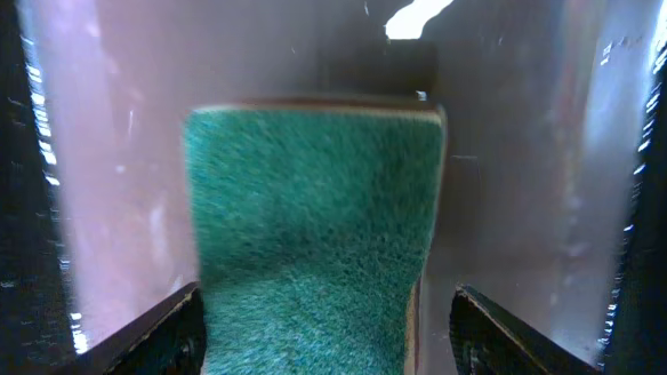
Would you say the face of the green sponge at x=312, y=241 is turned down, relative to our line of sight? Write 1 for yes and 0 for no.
1
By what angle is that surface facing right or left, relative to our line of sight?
7 degrees left.
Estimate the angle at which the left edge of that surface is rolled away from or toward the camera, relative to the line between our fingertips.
4 degrees away from the camera.
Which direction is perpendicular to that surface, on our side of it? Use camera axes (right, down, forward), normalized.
(-0.06, 0.25, -0.97)
